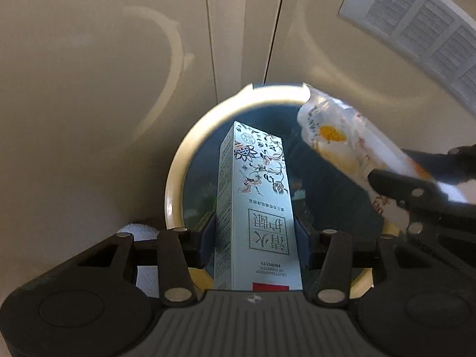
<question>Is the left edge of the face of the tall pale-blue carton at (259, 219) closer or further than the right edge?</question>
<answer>Closer.</answer>
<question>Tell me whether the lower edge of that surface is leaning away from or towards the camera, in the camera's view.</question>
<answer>Towards.</answer>
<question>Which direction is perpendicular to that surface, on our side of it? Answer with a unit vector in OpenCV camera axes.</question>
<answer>(0.37, -0.60, -0.71)</answer>
